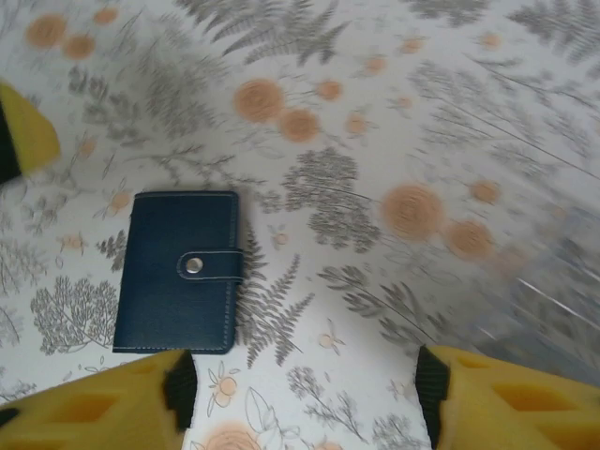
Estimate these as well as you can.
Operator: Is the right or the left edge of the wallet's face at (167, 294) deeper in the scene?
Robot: left
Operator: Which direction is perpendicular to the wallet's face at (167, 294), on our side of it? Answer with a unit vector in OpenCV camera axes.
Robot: [-0.09, -0.28, -0.96]
